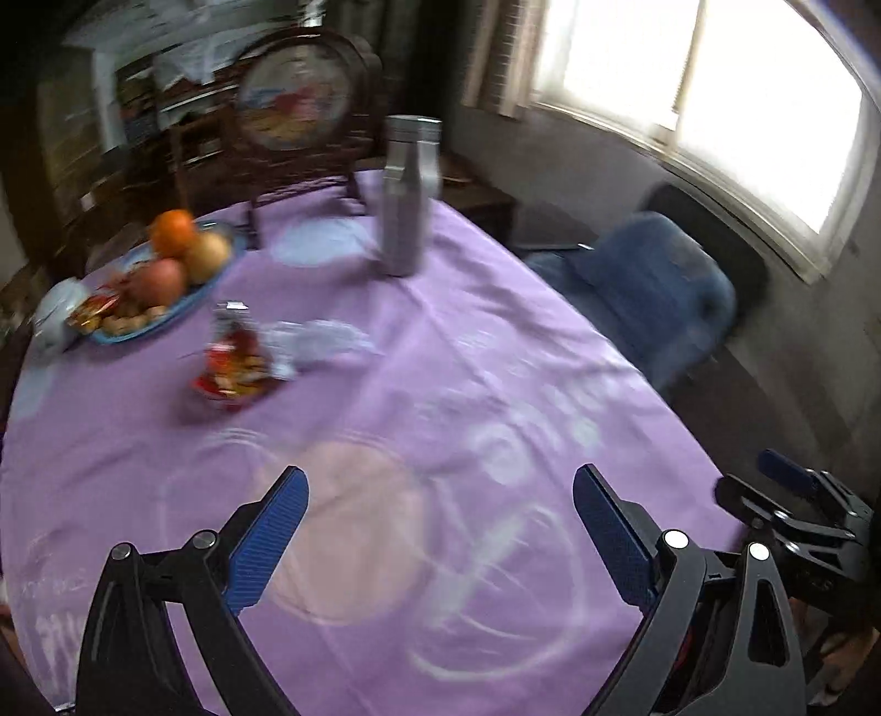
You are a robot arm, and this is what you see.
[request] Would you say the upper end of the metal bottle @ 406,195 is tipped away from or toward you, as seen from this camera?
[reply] toward
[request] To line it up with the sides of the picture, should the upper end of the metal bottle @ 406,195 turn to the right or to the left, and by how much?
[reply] turn it left by 8 degrees
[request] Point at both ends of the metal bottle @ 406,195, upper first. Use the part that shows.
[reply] 418,116 and 397,277
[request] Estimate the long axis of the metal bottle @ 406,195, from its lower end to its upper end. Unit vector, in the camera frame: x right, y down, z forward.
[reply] (0.16, -0.73, -0.66)
